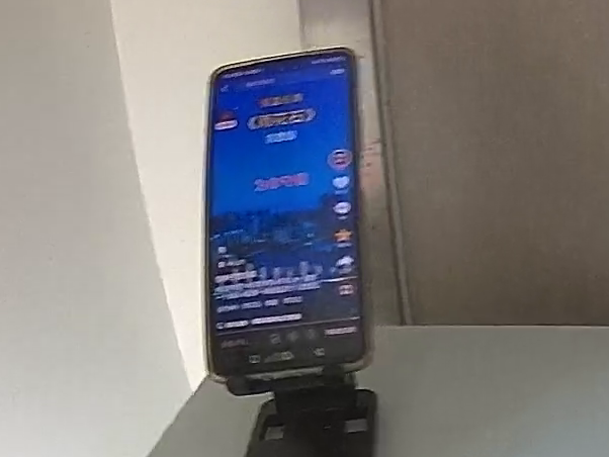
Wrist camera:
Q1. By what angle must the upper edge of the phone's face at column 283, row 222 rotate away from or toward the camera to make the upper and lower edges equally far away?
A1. turn it toward the camera by 20°

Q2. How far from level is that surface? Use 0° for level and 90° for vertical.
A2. 52°

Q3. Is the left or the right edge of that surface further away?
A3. the left edge

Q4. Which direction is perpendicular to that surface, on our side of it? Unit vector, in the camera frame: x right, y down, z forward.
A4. x=-0.20, y=-0.32, z=-0.92

